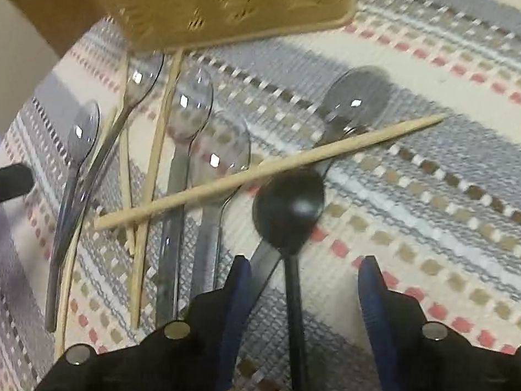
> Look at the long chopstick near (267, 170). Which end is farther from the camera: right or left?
left
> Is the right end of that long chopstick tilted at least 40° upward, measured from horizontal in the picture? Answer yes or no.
no
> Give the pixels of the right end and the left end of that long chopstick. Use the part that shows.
(444, 117) and (93, 229)
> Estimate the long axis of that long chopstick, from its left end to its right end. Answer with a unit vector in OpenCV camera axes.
x=0.94, y=-0.29, z=-0.17
